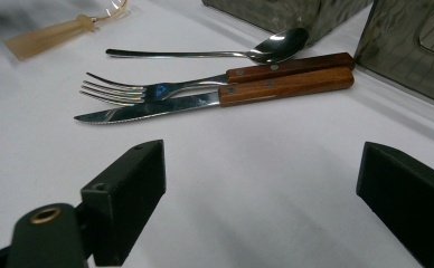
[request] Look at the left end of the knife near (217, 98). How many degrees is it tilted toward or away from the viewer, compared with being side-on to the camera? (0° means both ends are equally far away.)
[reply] 5 deg away.
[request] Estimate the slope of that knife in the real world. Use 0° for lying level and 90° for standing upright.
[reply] 2 deg.
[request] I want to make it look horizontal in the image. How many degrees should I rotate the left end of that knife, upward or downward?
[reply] Turn it 10 deg up.
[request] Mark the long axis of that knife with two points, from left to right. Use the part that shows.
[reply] (75, 123) and (352, 75)
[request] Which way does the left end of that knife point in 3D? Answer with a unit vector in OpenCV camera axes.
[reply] (-0.98, 0.17, 0.10)
